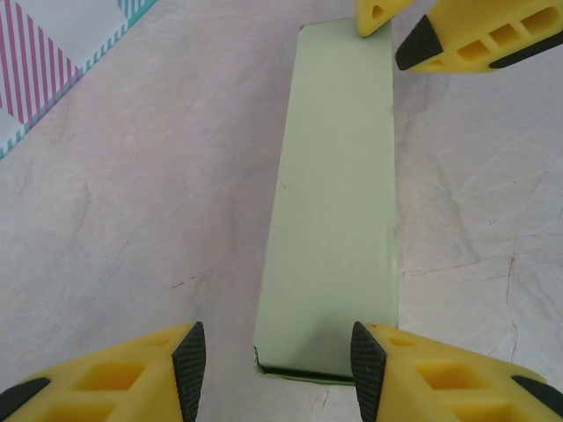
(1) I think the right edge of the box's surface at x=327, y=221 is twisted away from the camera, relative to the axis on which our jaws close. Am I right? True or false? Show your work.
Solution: Normal (right, down, forward): x=-0.24, y=-0.43, z=-0.87
Line between the fingertips: x=1.00, y=-0.01, z=0.01
Result: false
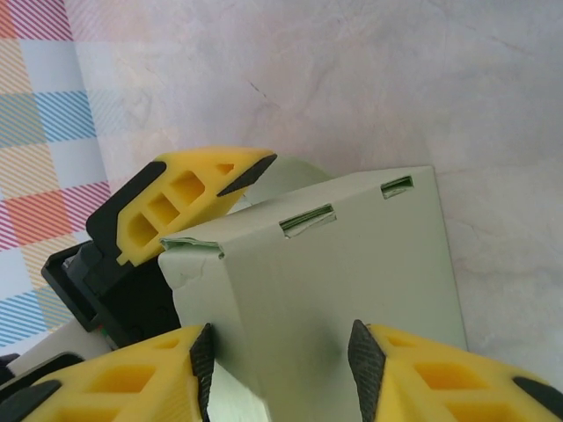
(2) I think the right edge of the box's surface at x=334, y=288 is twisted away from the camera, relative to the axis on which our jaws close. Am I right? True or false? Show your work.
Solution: Normal (right, down, forward): x=0.59, y=-0.07, z=-0.81
Line between the fingertips: x=1.00, y=-0.01, z=0.00
Result: true
